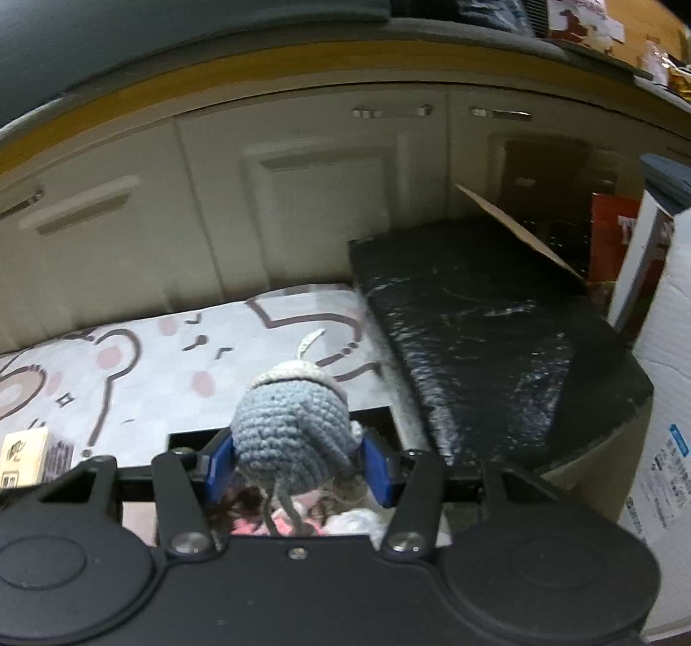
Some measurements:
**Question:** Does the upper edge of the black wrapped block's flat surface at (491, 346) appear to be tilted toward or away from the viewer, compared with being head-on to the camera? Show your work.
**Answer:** Normal (right, down, forward): (-0.13, -0.71, -0.69)
Result: away from the viewer

